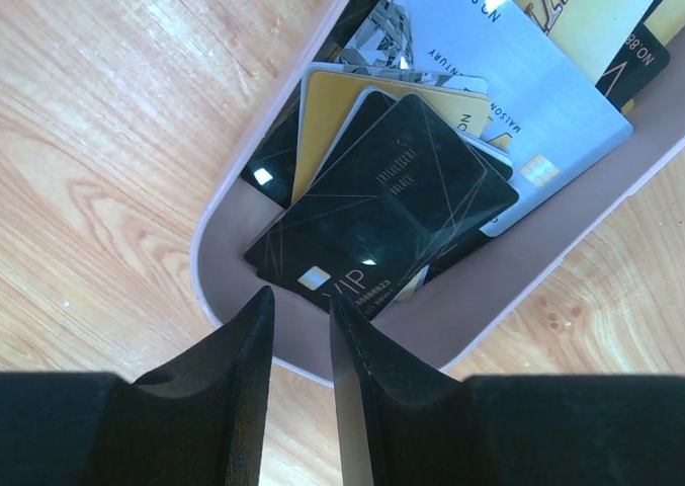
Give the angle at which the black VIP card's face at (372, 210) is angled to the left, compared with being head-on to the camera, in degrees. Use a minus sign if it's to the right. 0
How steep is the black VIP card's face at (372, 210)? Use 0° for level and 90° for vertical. 12 deg
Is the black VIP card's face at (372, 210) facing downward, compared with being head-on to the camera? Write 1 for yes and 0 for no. 1
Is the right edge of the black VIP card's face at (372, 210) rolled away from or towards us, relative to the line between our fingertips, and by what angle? 7 deg towards us
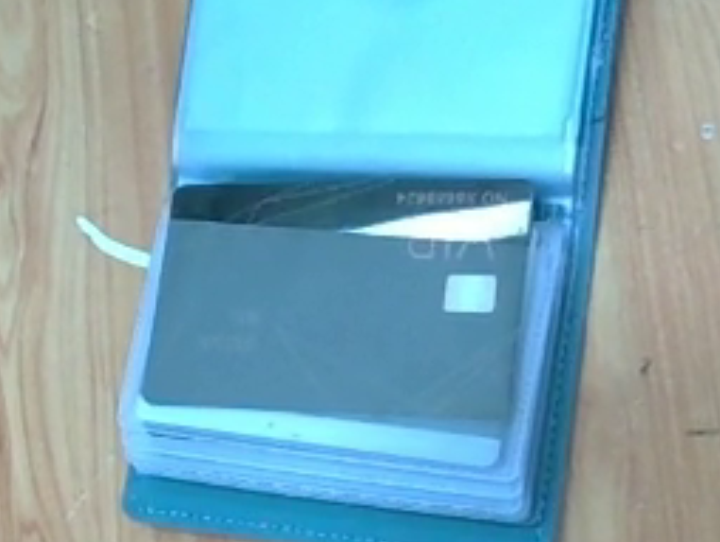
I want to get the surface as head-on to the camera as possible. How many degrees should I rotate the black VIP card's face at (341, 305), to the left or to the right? turn it 17 deg to the right
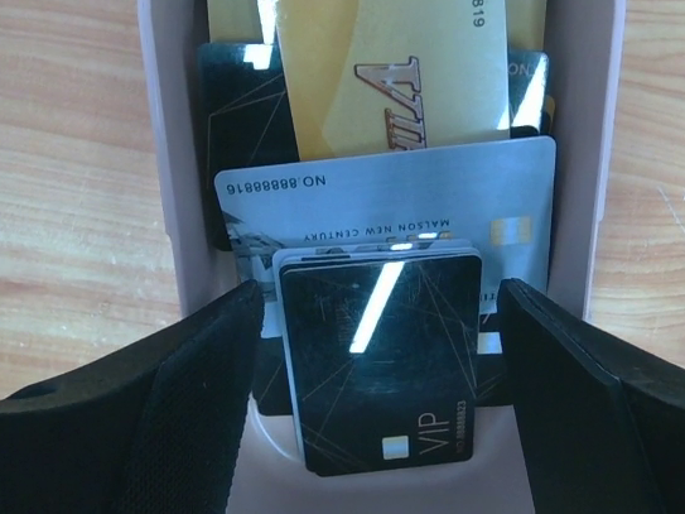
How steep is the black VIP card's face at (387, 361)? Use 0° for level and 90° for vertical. 11 deg
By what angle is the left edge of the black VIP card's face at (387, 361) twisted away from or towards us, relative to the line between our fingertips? 7 deg towards us
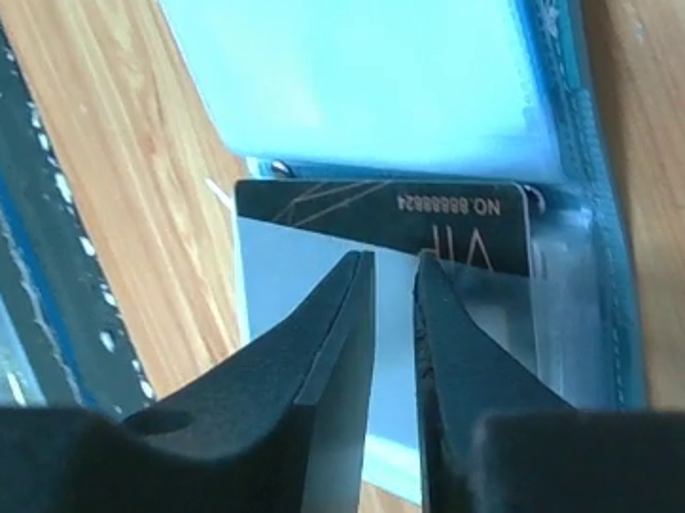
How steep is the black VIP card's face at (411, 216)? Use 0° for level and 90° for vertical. 12 deg
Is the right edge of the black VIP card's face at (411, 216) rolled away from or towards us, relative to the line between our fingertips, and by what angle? 43 deg towards us
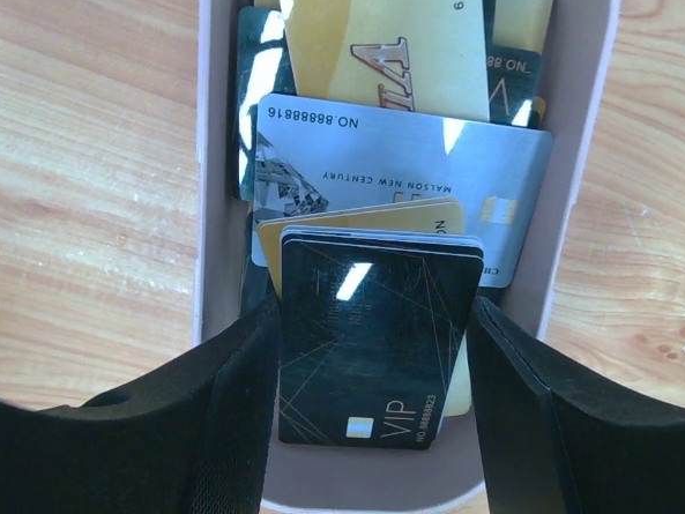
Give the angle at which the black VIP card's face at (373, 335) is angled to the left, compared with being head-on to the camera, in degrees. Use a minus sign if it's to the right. 0
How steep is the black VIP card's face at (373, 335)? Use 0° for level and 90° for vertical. 15 deg
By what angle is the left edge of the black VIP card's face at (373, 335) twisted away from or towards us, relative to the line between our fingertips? 2 deg towards us
